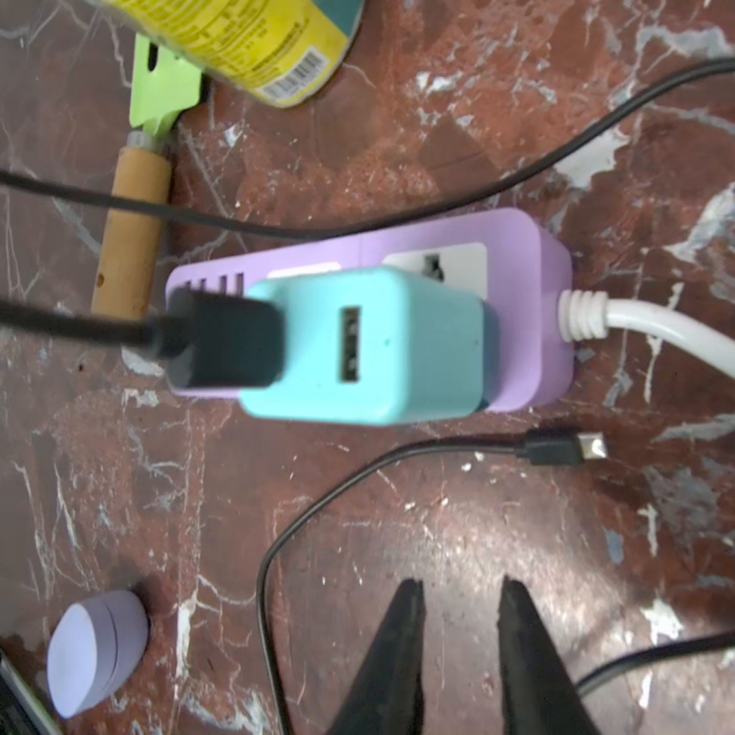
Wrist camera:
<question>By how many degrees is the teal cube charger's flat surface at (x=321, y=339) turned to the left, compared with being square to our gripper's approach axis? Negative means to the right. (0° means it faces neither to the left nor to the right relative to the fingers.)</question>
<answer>25</answer>
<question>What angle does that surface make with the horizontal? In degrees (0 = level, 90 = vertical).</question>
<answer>5 deg.</answer>
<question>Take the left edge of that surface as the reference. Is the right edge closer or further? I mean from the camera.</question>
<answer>Closer.</answer>
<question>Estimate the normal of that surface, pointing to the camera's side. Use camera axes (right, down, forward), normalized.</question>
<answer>[-0.56, -0.02, -0.83]</answer>
